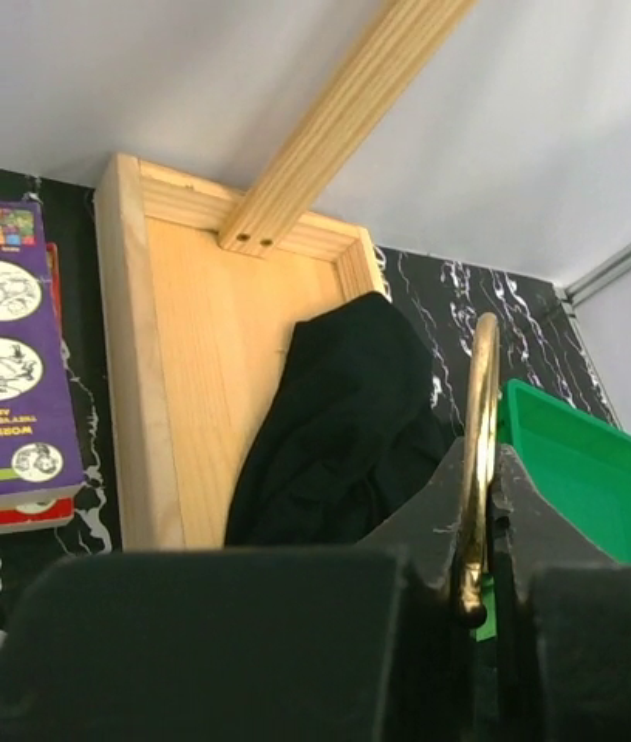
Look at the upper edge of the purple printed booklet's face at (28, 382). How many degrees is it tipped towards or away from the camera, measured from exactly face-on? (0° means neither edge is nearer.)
Away by 27 degrees
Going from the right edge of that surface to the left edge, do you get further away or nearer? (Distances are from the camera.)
Nearer
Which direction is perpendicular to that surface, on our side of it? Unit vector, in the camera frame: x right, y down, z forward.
(0.49, -0.45, -0.74)
